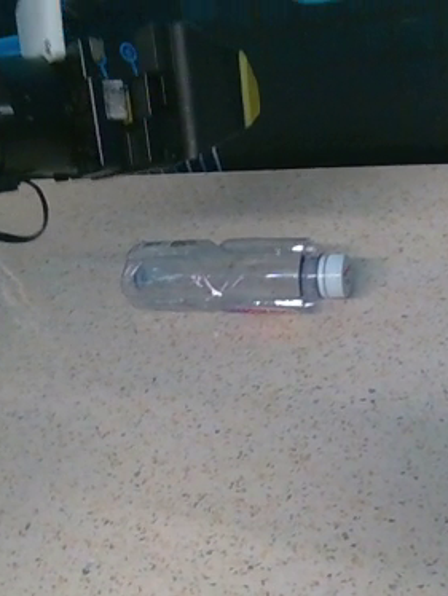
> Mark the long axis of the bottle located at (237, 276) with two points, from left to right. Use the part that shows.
(121, 274) and (351, 278)
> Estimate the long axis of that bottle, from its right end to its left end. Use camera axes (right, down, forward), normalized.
x=-0.90, y=-0.03, z=0.43
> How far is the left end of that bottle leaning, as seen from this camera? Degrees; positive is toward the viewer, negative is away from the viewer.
-25
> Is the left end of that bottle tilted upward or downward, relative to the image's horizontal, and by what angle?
Up by 1°.
